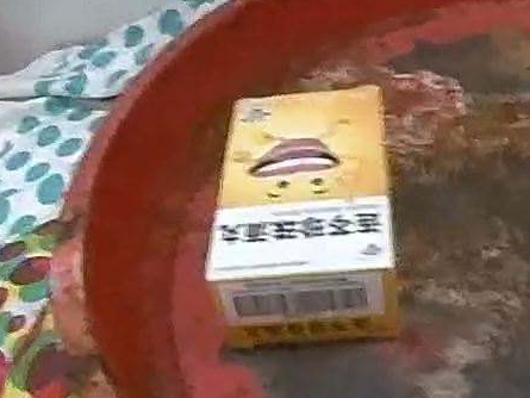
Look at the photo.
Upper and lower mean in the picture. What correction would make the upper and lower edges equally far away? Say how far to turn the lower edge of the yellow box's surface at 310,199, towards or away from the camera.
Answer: Turn it 48 degrees away from the camera
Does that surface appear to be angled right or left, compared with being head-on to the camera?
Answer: Left
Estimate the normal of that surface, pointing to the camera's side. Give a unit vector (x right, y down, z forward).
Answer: (-0.17, -0.74, -0.65)
